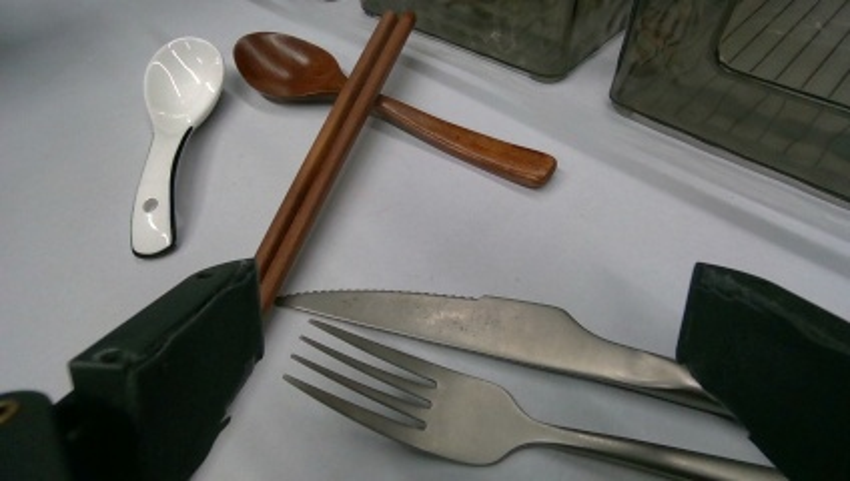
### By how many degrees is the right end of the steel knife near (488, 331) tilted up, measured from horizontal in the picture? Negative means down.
-12

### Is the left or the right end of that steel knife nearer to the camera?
Right

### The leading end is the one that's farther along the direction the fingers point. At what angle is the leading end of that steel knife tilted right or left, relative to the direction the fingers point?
Left by 71°

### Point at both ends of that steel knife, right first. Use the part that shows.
(734, 384) and (281, 286)

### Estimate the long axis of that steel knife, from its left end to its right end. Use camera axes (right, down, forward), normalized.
(0.95, 0.16, -0.28)

